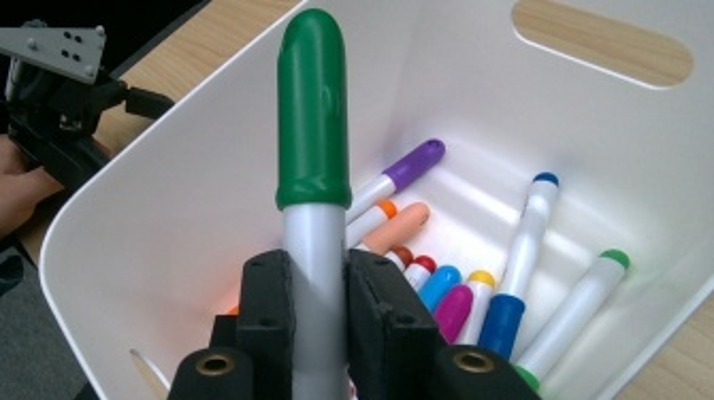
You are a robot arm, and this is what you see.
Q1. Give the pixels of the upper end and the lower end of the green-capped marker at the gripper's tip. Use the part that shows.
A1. x=315, y=9 and x=312, y=209

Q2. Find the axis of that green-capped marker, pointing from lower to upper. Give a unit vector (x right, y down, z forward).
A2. x=0.00, y=-0.98, z=0.21

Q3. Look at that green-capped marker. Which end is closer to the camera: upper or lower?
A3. Lower

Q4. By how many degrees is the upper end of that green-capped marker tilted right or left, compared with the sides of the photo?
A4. 1° right

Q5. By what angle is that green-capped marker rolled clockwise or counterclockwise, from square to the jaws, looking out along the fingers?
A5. 1° clockwise

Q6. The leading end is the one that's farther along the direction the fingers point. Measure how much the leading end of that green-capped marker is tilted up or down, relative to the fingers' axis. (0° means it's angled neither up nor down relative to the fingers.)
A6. 67° up

